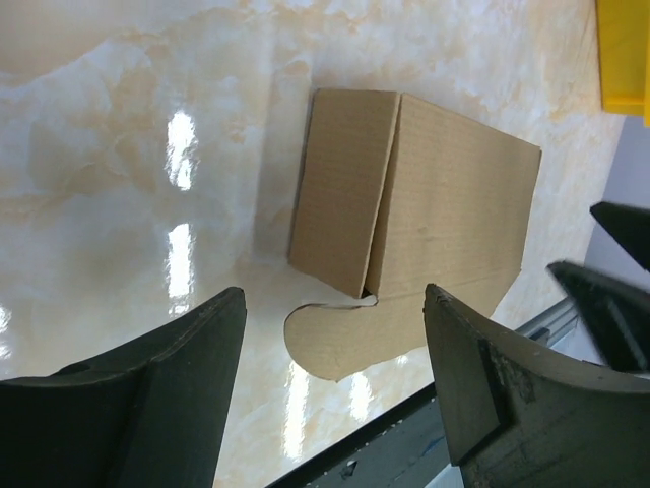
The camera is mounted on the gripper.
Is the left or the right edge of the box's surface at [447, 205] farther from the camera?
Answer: right
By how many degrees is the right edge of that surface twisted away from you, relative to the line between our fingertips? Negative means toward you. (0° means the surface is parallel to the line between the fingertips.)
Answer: 45
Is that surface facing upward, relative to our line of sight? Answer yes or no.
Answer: no
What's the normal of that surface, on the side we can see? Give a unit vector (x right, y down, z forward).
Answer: [0.69, 0.22, -0.69]
